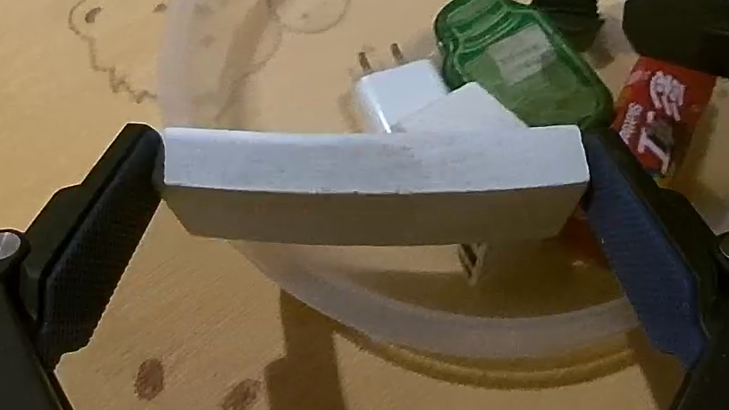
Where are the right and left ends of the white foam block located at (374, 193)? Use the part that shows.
(588, 185) and (160, 180)
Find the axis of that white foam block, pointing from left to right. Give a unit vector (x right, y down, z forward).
x=1.00, y=0.02, z=0.03
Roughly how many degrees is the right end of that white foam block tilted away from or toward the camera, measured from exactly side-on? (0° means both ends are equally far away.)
Away by 3°.
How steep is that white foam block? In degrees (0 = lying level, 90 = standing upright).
1°.
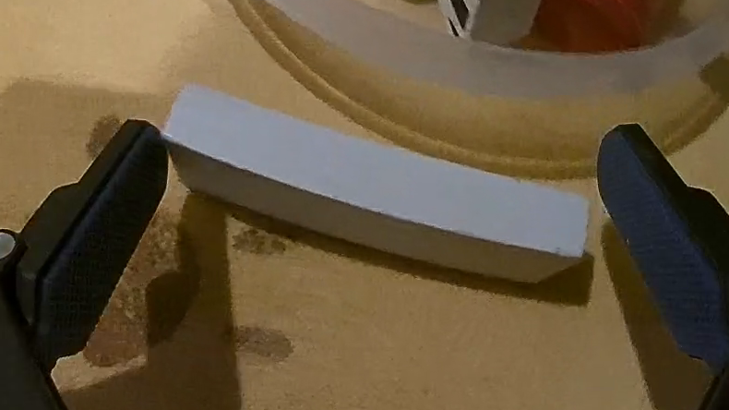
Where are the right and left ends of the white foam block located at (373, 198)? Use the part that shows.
(585, 251) and (166, 123)
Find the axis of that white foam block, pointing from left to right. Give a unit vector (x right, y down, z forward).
x=0.95, y=0.30, z=0.03
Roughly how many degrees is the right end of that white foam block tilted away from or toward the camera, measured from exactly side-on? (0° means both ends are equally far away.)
Away by 3°.
